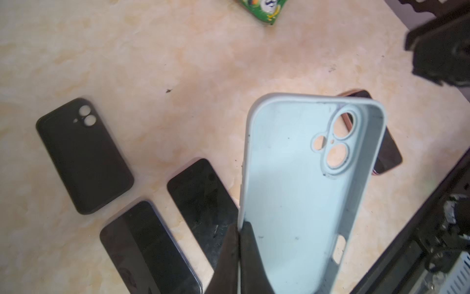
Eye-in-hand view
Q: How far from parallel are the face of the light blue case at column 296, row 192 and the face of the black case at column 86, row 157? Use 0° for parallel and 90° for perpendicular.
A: 30°
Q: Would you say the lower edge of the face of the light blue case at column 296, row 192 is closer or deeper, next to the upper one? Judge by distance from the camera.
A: deeper
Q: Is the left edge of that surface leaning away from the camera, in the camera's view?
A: no
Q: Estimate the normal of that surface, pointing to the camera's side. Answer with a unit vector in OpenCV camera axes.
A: [0.20, 0.30, -0.93]
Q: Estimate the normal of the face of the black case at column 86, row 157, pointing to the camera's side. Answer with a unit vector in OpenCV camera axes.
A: [0.15, -0.21, -0.97]
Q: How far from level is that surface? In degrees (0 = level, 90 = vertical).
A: 1°
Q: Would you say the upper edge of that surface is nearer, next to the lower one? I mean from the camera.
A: no
